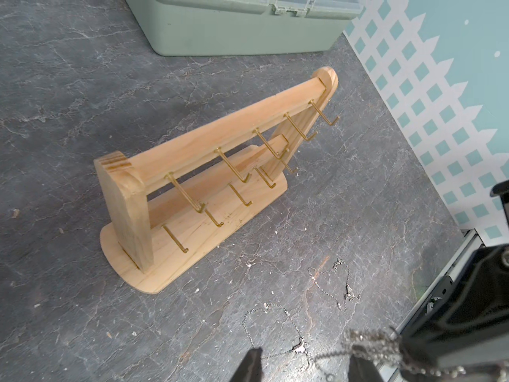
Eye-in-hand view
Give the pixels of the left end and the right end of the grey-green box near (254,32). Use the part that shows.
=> (137,36) and (359,29)
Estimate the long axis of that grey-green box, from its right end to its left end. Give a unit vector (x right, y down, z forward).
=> x=-0.83, y=0.35, z=-0.43
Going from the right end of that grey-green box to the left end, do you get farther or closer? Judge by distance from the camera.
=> Closer
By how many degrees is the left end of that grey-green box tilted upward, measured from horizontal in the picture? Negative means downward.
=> -2
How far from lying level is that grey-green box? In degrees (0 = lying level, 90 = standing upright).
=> 4 degrees
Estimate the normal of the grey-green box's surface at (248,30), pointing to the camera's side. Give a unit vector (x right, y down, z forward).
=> x=0.43, y=0.90, z=-0.11
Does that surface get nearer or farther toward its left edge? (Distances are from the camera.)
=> Nearer
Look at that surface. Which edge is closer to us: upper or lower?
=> The upper edge
